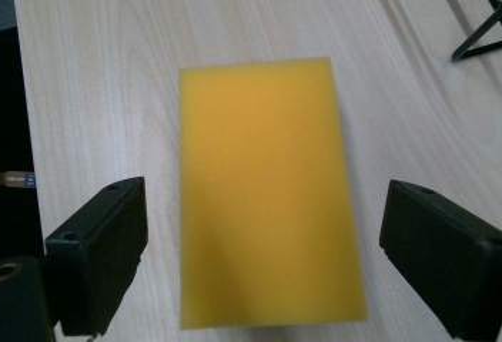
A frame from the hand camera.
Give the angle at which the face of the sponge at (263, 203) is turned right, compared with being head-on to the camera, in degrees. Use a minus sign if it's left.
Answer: 2
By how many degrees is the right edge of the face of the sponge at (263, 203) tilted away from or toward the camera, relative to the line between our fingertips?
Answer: Toward the camera by 4°.
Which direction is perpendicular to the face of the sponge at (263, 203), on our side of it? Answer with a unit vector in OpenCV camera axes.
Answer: (-0.01, -0.24, -0.97)
